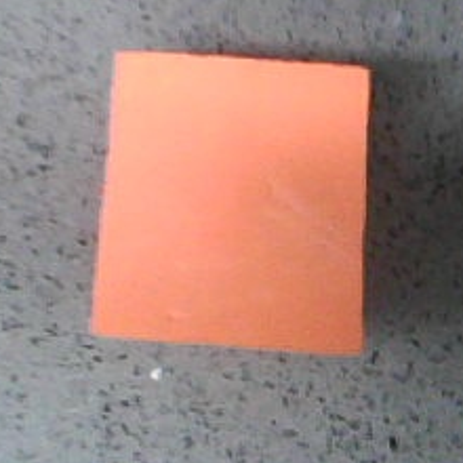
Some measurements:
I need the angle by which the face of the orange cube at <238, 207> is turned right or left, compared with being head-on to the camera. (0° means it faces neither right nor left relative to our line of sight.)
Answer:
3° right
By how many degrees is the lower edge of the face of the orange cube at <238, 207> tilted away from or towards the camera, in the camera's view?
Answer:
7° towards
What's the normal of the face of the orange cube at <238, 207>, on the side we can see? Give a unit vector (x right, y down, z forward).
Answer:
x=0.05, y=-0.10, z=-0.99
